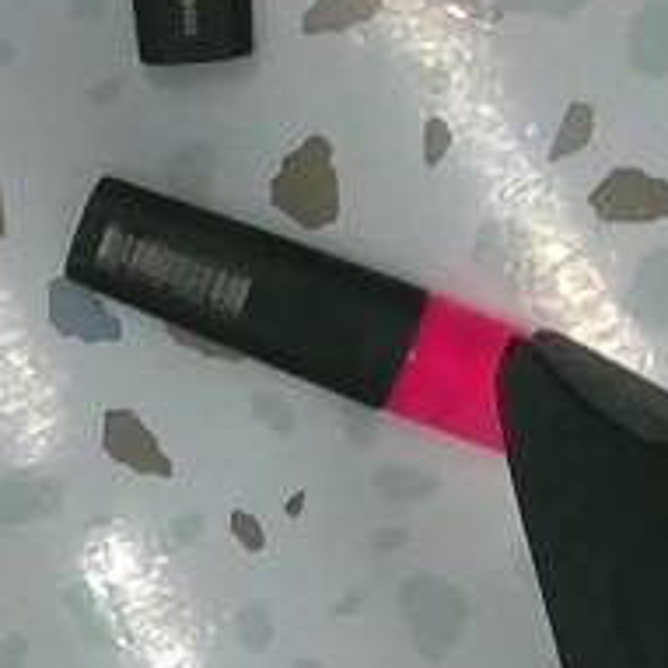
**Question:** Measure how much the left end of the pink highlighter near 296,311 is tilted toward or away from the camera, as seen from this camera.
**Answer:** Toward the camera by 3 deg.

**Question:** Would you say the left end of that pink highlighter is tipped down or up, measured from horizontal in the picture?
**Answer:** Up.

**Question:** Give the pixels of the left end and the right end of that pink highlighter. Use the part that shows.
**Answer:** 81,223 and 521,402

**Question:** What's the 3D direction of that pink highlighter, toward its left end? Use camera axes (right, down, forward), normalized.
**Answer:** x=-0.92, y=-0.37, z=-0.08

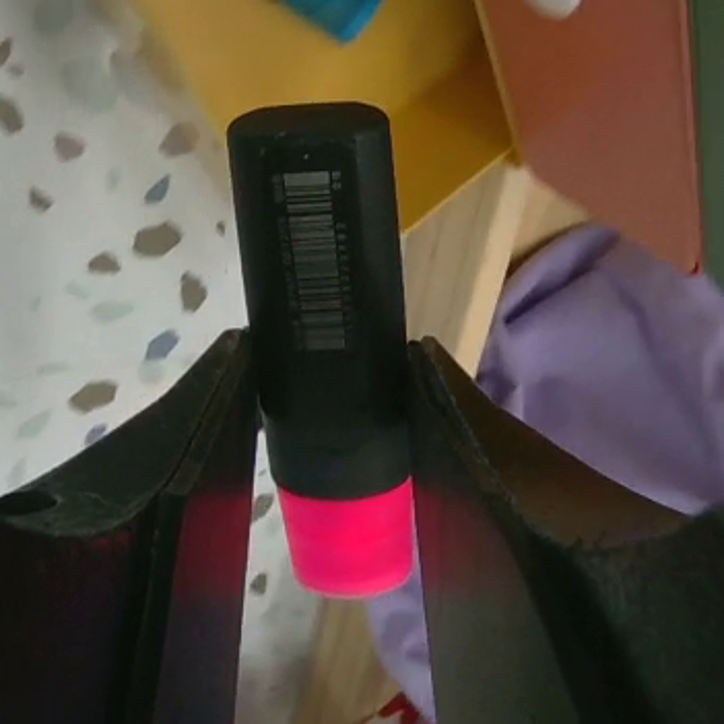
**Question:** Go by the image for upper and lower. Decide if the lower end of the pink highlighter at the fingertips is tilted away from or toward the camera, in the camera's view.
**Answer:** Away from the camera.

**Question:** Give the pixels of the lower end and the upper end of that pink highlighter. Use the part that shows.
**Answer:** 351,597 and 304,104

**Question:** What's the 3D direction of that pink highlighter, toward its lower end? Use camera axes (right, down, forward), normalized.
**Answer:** x=0.07, y=0.88, z=0.46

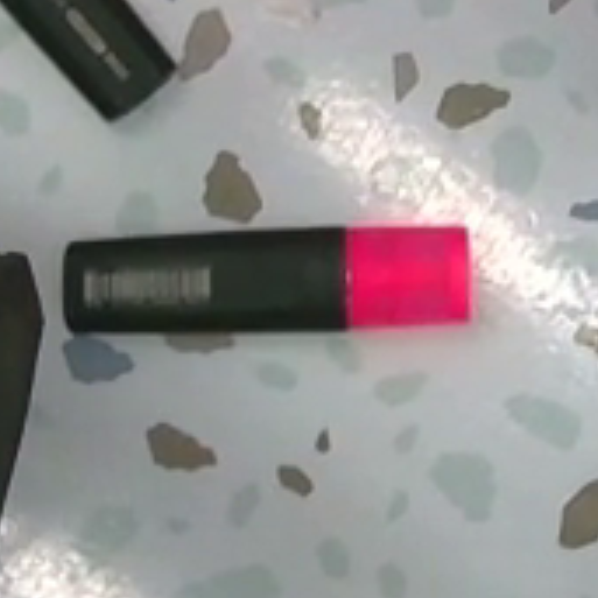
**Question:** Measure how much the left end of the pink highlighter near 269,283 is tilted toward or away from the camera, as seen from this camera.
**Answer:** Away from the camera by 6 deg.

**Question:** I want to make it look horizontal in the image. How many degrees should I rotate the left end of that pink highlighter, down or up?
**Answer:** Turn it up by 3 deg.

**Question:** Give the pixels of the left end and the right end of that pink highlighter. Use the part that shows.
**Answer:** 64,291 and 468,274

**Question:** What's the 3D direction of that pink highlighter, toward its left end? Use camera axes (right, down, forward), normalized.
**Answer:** x=-1.00, y=0.04, z=0.08

